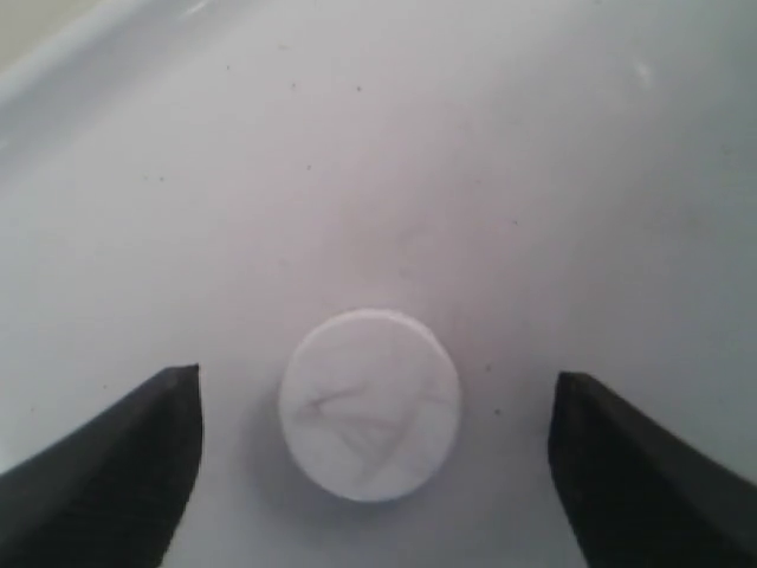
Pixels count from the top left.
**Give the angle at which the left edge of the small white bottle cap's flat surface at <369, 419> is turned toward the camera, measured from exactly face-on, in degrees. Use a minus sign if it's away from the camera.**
-4

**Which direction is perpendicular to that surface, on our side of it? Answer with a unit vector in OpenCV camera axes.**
x=-0.05, y=-0.09, z=-0.99

